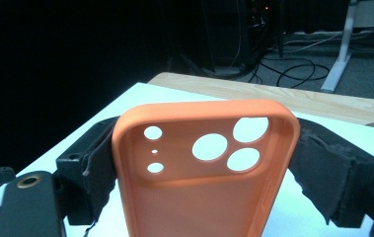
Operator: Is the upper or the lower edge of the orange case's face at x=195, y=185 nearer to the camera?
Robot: Upper.
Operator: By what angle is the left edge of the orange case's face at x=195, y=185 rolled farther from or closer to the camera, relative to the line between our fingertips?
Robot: Closer by 4°.
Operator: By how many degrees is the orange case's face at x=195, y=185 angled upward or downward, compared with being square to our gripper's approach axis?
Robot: Down by 6°.
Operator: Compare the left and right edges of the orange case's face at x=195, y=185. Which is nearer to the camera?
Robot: Left.
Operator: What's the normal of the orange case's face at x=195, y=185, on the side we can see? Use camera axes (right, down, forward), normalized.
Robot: (0.09, 0.40, -0.91)
